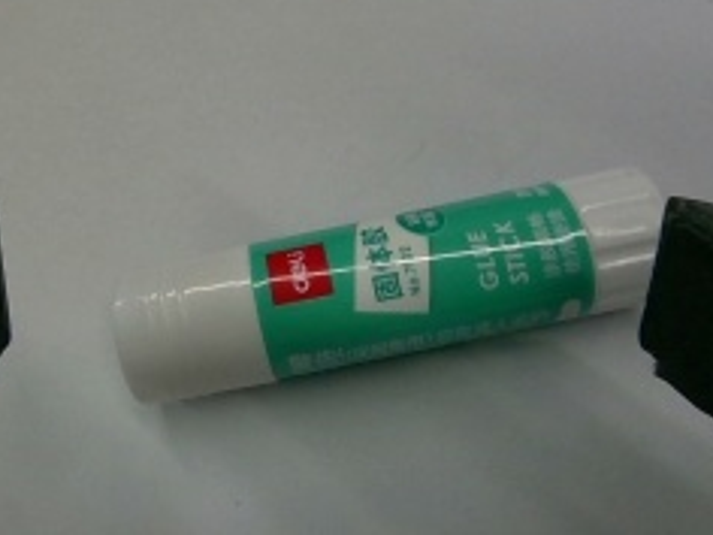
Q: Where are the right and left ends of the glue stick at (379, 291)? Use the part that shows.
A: (670, 225) and (117, 350)
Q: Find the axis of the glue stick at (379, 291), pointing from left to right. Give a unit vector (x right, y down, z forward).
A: (0.97, -0.23, 0.09)
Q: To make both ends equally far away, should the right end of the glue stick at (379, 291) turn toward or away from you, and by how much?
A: Turn it 8 degrees toward me.
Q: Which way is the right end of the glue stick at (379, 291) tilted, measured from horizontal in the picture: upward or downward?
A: Up.
